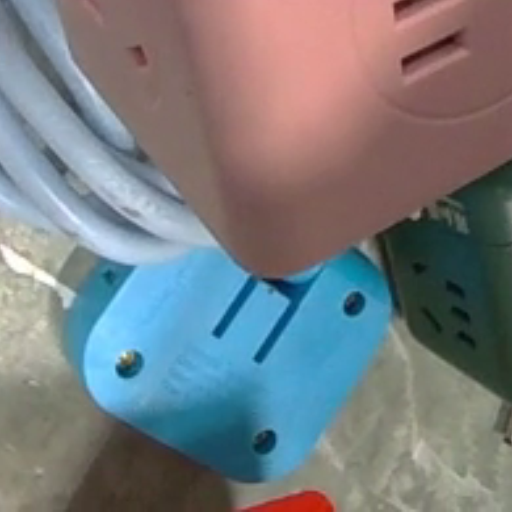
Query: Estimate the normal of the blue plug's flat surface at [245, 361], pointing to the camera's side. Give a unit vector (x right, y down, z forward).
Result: [0.41, 0.33, -0.85]
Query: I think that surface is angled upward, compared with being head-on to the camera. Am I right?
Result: No.
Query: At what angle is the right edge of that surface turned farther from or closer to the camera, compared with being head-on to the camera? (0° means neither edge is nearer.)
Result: Farther by 26 deg.
